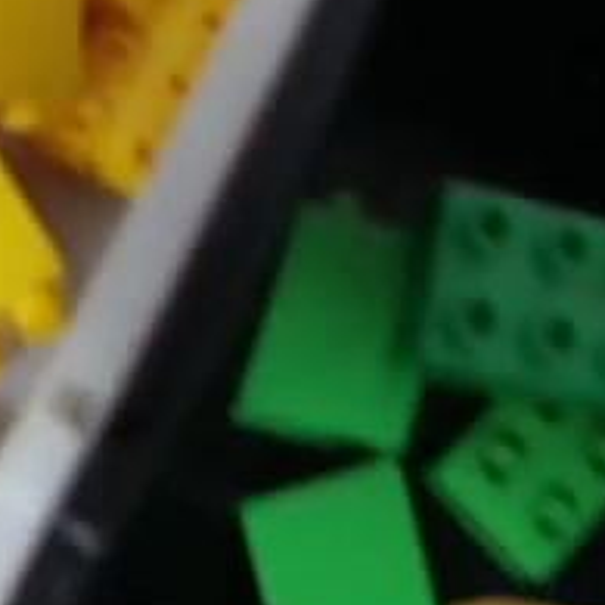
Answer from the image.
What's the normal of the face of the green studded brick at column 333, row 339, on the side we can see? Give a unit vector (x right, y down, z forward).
x=0.11, y=-0.18, z=-0.98
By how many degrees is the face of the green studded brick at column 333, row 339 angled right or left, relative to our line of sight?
8° right
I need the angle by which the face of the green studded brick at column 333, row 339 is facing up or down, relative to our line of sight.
9° up
